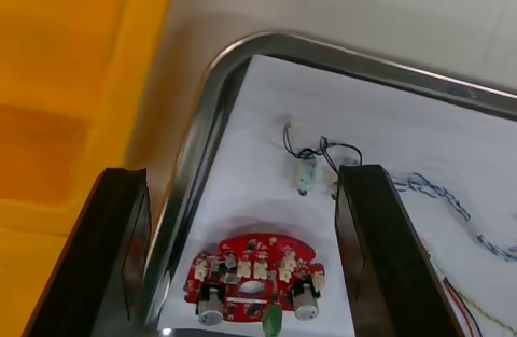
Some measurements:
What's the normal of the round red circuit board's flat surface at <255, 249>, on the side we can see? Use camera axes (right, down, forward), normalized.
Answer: (0.12, 0.73, -0.68)
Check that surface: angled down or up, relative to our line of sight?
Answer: down
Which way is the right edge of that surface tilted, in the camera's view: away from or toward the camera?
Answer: away
